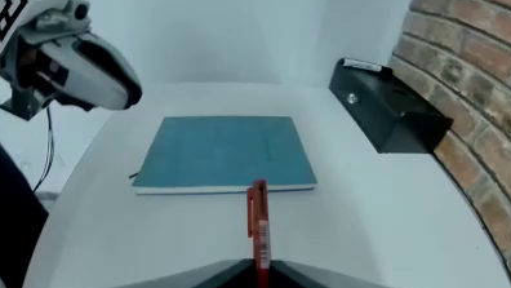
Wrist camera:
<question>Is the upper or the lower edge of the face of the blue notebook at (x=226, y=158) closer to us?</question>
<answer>the lower edge</answer>
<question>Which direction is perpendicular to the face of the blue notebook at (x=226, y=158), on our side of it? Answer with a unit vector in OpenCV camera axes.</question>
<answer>(0.06, -0.78, -0.63)</answer>
